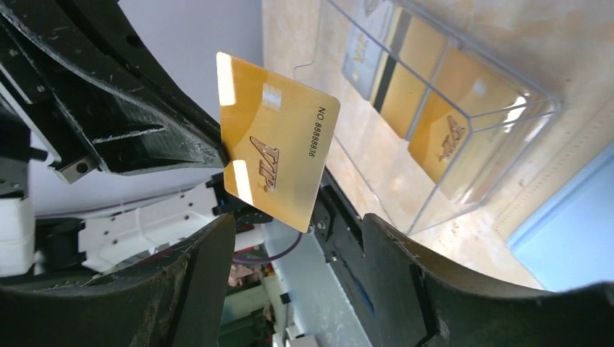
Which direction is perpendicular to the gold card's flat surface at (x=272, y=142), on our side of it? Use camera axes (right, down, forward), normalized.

x=-0.45, y=0.51, z=-0.73

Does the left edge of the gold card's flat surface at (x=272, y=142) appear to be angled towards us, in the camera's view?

No.

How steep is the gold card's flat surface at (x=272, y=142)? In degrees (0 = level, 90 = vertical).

40°.

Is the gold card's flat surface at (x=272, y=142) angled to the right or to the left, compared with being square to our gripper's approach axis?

To the left.

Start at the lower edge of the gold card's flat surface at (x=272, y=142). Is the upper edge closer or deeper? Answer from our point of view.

Closer.

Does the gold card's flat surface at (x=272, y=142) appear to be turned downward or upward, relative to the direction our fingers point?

Upward.

